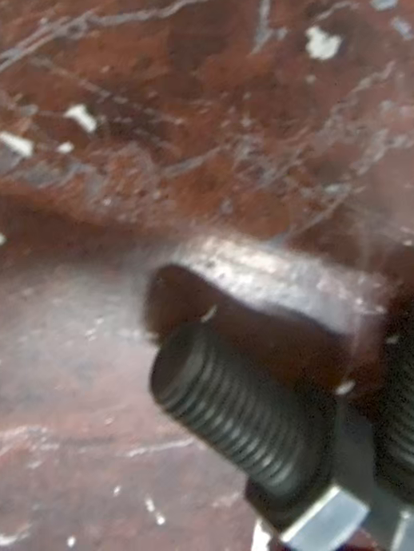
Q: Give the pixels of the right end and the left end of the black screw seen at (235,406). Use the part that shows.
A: (315,478) and (163,341)
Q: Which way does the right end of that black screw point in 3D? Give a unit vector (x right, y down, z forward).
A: [0.72, 0.60, 0.34]
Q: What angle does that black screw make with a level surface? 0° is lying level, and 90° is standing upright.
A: 13 degrees
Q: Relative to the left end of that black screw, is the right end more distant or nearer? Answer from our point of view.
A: more distant
